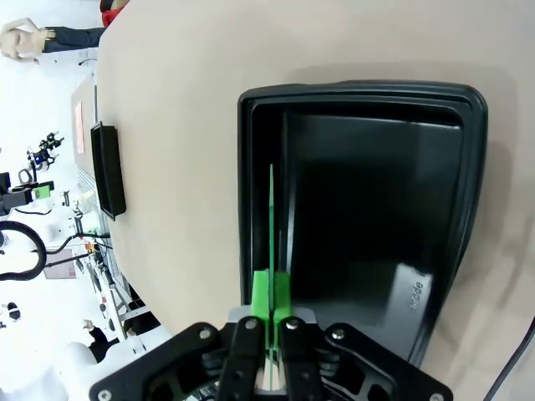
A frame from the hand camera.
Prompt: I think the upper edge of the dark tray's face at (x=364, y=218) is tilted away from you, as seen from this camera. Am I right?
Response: no

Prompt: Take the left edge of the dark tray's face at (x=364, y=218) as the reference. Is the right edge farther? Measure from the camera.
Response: no

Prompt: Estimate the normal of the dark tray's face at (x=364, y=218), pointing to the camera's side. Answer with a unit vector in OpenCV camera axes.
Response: [-0.73, 0.18, -0.66]

